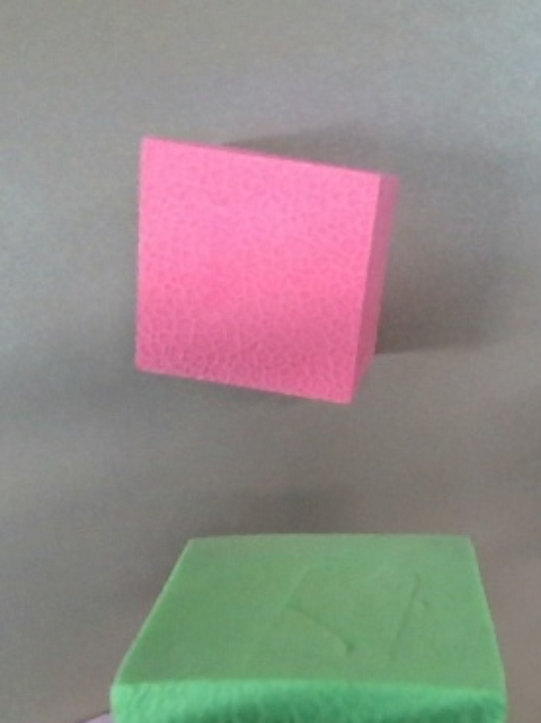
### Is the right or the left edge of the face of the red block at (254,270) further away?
Left

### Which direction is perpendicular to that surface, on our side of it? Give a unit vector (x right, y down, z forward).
[-0.21, 0.23, -0.95]

